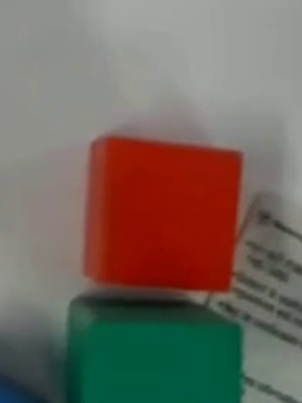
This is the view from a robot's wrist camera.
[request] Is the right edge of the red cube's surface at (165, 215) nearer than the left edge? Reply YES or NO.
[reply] NO
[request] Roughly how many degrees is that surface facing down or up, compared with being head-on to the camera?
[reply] 2 degrees down.
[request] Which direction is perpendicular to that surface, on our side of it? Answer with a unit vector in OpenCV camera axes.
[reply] x=0.15, y=0.03, z=-0.99
